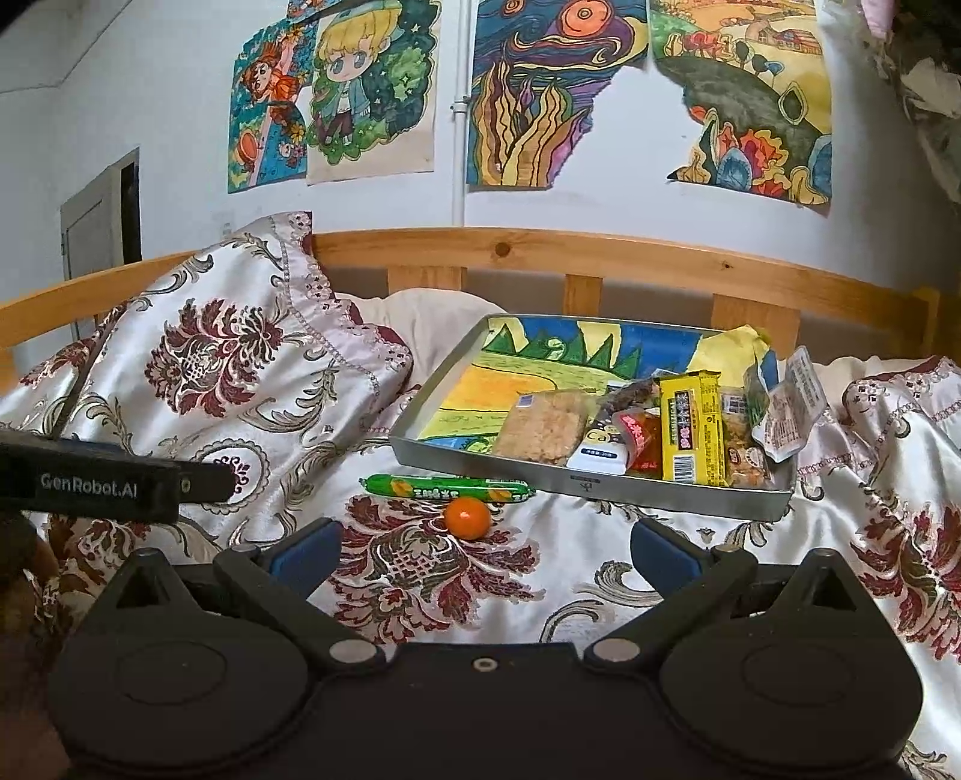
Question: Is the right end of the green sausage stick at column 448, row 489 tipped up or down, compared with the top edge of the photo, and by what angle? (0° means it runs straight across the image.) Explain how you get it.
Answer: Ends: right column 535, row 492; left column 361, row 484
Result: down by 3 degrees

